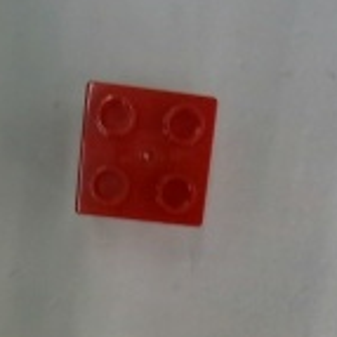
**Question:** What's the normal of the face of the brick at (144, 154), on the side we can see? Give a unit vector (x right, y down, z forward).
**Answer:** x=0.09, y=-0.06, z=-0.99

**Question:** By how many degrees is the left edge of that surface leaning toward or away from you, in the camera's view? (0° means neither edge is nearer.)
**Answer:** Toward me by 3°.

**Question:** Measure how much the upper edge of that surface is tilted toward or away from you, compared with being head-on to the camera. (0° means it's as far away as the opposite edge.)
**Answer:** Away from me by 5°.

